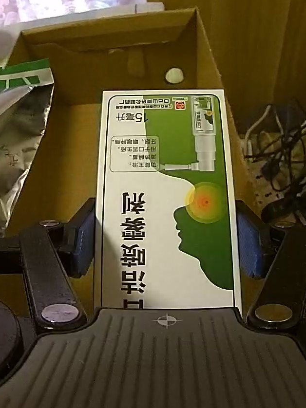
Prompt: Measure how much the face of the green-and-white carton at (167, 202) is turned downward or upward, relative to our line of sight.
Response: 17 degrees upward

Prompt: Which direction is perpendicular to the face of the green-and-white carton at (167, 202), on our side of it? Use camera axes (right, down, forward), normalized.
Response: x=-0.02, y=-0.29, z=-0.96

